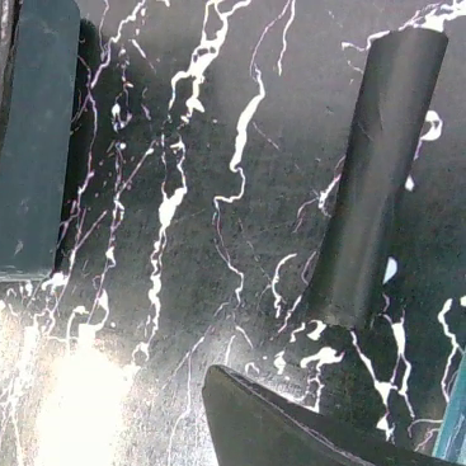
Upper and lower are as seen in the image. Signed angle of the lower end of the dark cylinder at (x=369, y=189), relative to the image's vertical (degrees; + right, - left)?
-15
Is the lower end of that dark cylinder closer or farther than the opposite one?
closer
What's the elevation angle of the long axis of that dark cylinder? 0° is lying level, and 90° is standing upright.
3°
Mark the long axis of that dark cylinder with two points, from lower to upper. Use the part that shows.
(x=333, y=325) and (x=411, y=28)
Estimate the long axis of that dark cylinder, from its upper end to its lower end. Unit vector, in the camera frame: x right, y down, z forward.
(-0.21, 0.97, -0.15)
